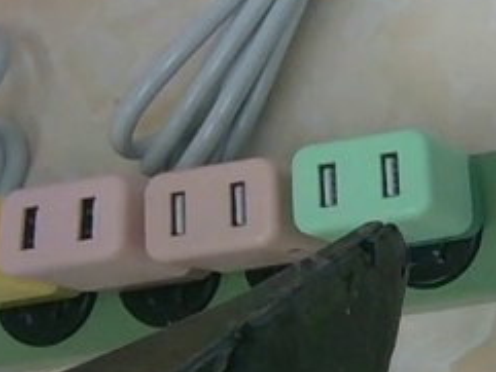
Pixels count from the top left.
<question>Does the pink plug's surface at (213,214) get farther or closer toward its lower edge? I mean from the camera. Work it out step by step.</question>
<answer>Normal (right, down, forward): (-0.53, -0.17, -0.83)
Result: Closer</answer>
